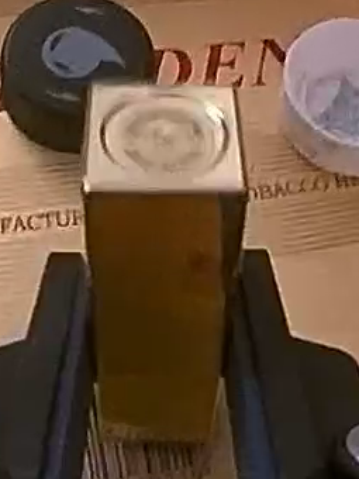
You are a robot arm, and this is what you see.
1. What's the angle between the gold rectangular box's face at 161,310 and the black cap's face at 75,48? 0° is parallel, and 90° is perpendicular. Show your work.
Normal (right, down, forward): (-0.01, 0.76, -0.65)
Other normal: (0.08, -0.37, -0.93)
Result: 71 degrees
